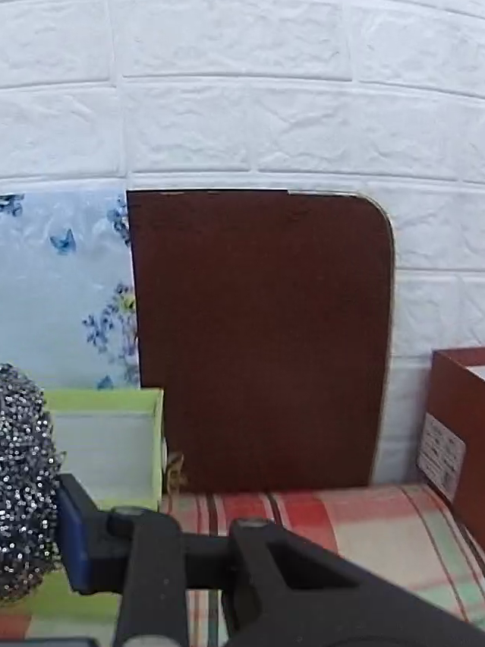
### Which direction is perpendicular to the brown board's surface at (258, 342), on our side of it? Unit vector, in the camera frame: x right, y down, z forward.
(0.16, 0.20, -0.97)

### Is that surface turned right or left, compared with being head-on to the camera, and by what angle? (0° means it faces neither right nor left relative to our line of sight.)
11 degrees right

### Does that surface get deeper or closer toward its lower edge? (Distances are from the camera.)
Deeper

